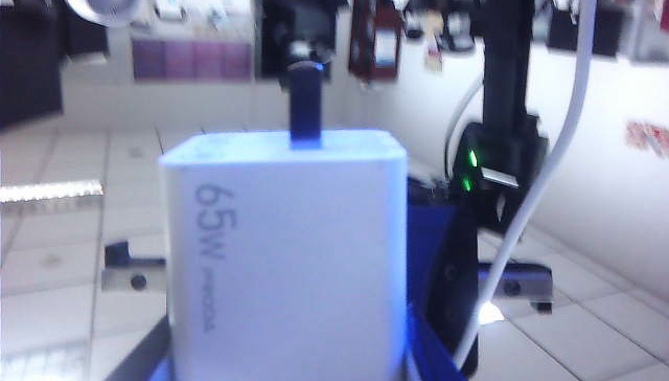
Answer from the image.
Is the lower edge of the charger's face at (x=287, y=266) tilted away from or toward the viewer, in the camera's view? Away.
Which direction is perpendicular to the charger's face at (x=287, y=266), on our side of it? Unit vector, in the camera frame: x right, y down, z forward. [0.12, 0.23, -0.97]
